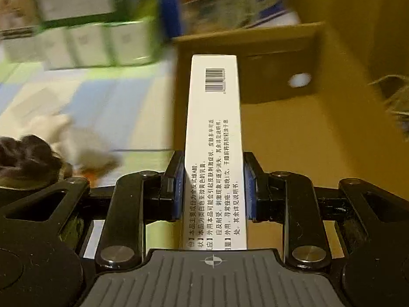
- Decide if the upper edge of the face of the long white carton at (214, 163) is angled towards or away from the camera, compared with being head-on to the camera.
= away
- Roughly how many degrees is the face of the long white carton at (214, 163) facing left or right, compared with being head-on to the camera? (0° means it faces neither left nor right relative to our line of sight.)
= left by 1°
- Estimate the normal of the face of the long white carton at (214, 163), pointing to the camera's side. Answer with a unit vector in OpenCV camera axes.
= [-0.04, -0.53, -0.85]
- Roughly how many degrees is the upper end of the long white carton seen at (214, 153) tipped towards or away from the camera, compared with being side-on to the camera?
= away by 35°
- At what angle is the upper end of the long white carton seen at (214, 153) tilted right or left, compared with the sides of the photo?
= 0°
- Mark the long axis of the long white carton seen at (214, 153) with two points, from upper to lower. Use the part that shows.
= (213, 55) and (214, 250)
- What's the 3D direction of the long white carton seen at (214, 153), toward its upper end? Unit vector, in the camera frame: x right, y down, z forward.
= [0.01, -0.85, 0.53]
